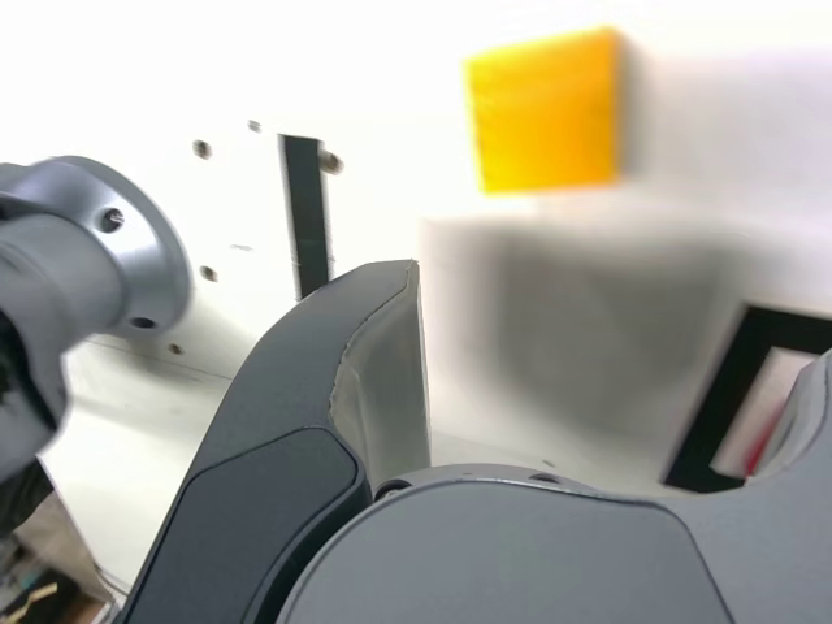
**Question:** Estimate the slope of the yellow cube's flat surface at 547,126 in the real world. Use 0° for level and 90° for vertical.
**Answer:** 4°

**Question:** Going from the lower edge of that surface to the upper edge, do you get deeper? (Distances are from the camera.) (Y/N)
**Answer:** N

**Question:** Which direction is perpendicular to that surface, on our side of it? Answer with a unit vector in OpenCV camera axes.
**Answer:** x=-0.35, y=0.48, z=-0.81

